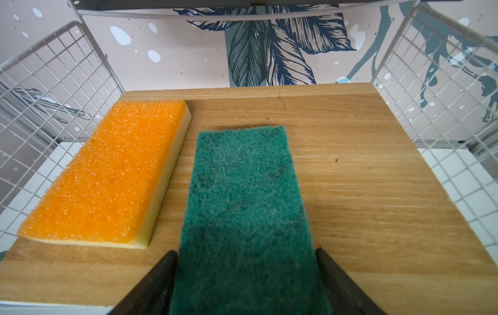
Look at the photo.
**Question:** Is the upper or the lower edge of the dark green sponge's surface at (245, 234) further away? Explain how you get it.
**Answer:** Normal (right, down, forward): (-0.04, -0.60, -0.80)
Result: upper

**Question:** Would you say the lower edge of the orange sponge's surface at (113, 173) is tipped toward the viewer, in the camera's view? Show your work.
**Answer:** Normal (right, down, forward): (-0.04, -0.58, -0.81)
Result: yes

